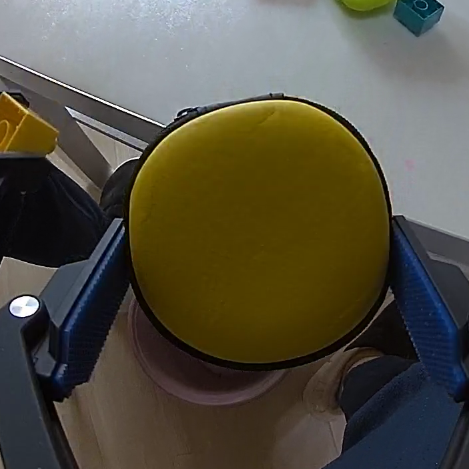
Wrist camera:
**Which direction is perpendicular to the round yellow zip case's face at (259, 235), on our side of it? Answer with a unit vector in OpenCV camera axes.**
x=-0.10, y=-0.01, z=-1.00

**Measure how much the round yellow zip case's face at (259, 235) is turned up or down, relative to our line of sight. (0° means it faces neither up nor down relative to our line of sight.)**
Up by 1°

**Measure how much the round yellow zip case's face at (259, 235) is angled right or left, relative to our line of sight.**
Left by 2°

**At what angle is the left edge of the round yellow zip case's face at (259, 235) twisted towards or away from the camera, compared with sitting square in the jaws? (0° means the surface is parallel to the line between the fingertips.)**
Away from the camera by 3°

